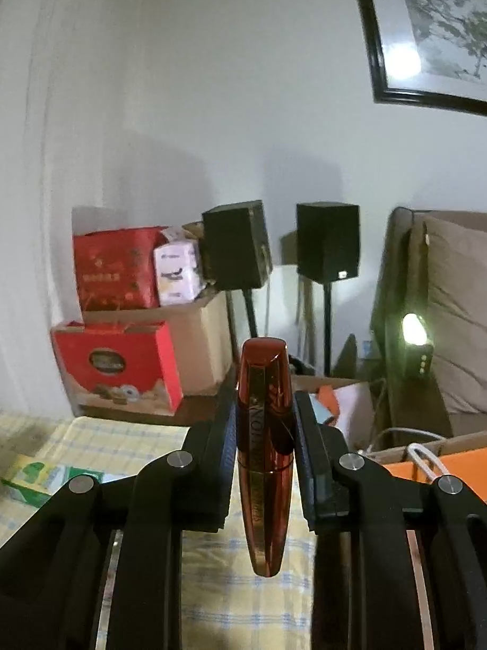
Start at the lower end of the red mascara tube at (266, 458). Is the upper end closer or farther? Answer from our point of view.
closer
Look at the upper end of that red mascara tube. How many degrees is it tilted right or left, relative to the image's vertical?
0°
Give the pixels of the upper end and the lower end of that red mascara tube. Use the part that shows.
(265, 337) and (266, 576)
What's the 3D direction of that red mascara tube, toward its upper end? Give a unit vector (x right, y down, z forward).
x=-0.01, y=-0.99, z=-0.12
